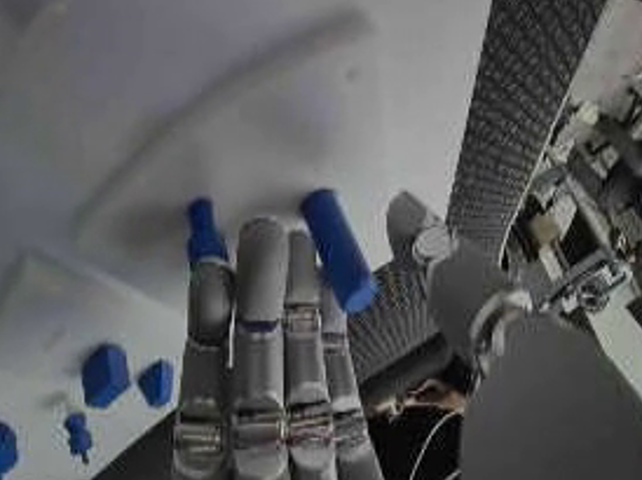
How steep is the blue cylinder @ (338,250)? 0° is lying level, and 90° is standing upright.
86 degrees

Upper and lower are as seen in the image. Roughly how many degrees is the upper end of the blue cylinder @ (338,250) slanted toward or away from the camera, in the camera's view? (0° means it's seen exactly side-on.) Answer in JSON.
{"direction": "away", "degrees": 34}

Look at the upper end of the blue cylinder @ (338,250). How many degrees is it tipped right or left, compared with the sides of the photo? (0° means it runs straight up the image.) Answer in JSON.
{"direction": "left", "degrees": 22}

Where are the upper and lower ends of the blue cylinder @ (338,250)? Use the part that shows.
(315,191) and (362,307)

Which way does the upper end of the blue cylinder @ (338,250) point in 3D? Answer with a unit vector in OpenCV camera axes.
x=-0.35, y=-0.73, z=0.59

